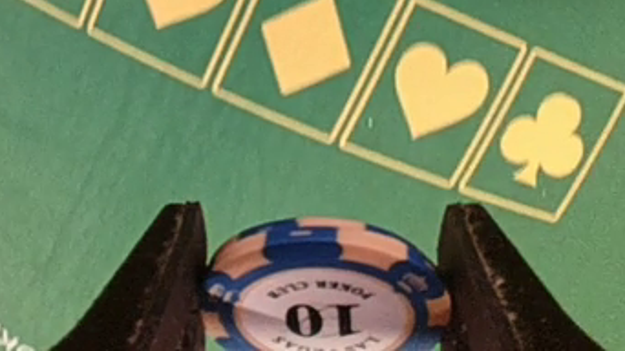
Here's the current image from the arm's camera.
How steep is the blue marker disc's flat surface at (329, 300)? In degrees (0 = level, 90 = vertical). 5 deg
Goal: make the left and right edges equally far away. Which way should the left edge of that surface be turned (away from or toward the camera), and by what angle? turn it toward the camera by 1 deg
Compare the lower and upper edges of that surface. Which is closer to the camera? the upper edge
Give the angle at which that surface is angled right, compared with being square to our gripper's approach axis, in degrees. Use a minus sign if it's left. -1
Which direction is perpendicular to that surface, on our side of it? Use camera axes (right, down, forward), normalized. (-0.03, 0.54, -0.84)
